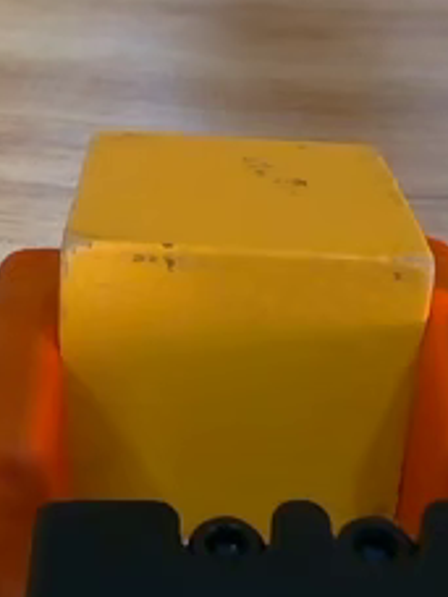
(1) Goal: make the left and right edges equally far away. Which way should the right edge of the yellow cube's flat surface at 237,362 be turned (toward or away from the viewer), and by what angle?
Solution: Turn it toward the viewer by 3°.
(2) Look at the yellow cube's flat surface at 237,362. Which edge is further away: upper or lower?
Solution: Lower.
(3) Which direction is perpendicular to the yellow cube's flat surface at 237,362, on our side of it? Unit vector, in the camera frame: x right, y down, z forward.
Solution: [0.04, 0.44, -0.90]
